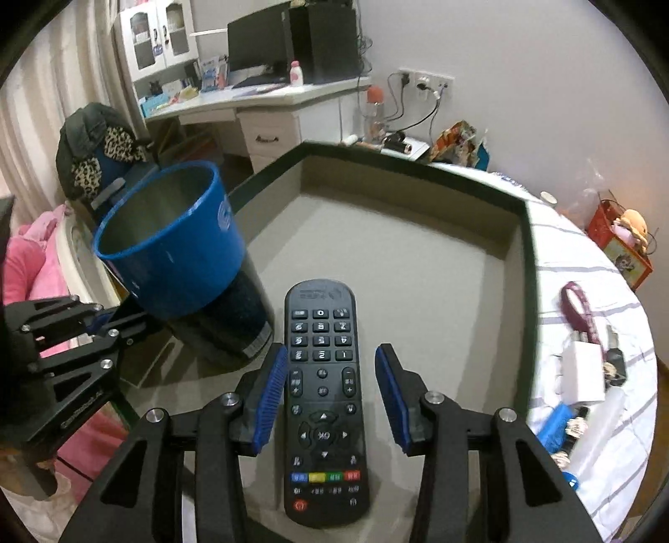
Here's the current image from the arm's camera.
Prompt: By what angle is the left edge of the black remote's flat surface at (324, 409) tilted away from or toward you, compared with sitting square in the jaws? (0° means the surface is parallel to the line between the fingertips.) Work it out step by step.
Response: Normal (right, down, forward): x=0.02, y=-0.61, z=-0.79
Line between the fingertips: x=1.00, y=0.00, z=0.02
Result: 0°.

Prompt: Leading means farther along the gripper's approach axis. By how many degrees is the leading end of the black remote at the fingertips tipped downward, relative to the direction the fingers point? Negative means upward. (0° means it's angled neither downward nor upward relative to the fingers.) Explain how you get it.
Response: Ends: upper (318, 279); lower (329, 527)
Axis, lower to upper (right, down, forward): x=-0.06, y=-0.79, z=0.61
Fingers: x=-0.02, y=-0.20, z=0.98
Result: -41

